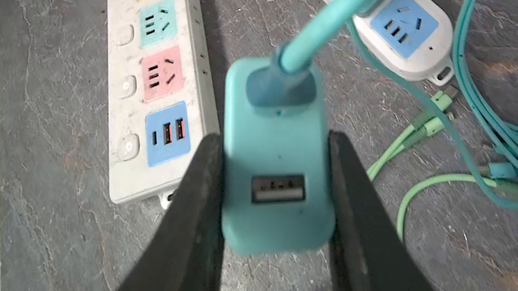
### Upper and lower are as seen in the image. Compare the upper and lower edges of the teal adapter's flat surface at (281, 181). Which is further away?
Lower

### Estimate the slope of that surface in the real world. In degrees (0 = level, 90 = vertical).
19°

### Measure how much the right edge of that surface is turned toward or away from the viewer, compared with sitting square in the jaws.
1° away

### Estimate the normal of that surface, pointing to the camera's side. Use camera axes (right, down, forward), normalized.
(-0.02, 0.10, -0.99)

